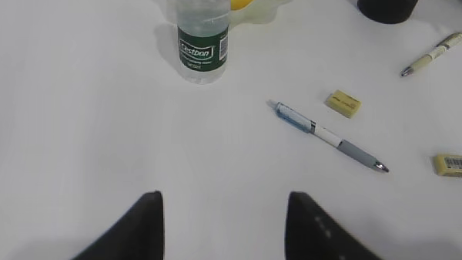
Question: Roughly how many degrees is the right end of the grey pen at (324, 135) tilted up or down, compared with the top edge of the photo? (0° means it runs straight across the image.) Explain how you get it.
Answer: Ends: right (388, 171); left (267, 101)
Result: 30° down.

